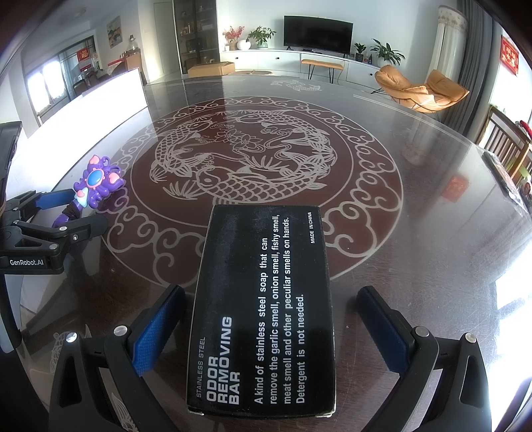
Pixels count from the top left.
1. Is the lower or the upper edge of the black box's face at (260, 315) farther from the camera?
The upper edge
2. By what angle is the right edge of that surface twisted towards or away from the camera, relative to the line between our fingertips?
1° away from the camera
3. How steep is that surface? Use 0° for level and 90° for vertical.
2°
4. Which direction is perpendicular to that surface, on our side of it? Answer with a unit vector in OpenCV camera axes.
x=0.01, y=-0.65, z=-0.76
